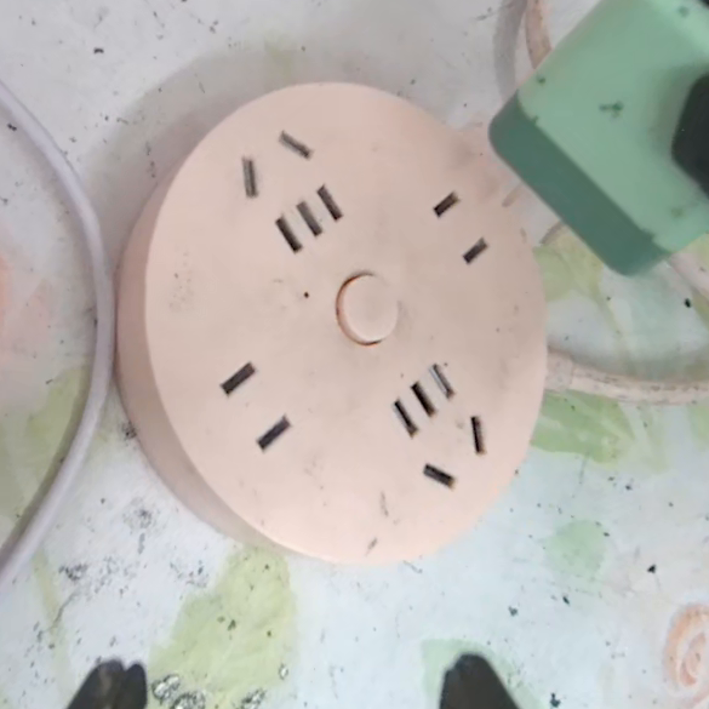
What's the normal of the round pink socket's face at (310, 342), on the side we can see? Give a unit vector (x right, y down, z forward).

[0.46, -0.10, -0.88]

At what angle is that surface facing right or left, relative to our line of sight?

25 deg right.

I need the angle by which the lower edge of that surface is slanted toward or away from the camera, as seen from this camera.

7 deg toward.

